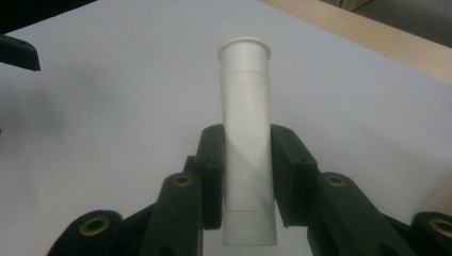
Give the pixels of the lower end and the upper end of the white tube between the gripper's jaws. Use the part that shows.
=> (251,245) and (241,37)
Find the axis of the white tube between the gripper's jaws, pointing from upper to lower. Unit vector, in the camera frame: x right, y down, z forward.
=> (0.02, 0.95, -0.30)
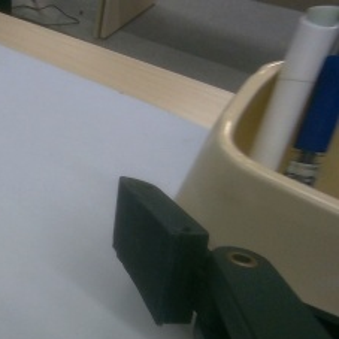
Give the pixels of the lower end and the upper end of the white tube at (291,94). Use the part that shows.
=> (264,167) and (325,6)
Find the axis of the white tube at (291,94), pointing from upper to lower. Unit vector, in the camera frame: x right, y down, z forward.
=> (-0.22, 0.95, 0.22)
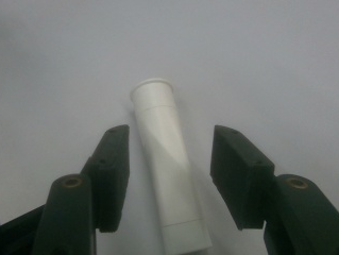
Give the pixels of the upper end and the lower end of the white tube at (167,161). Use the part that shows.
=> (147,80) and (190,251)
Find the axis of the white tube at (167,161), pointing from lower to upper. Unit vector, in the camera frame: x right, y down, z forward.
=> (-0.24, -0.86, 0.45)
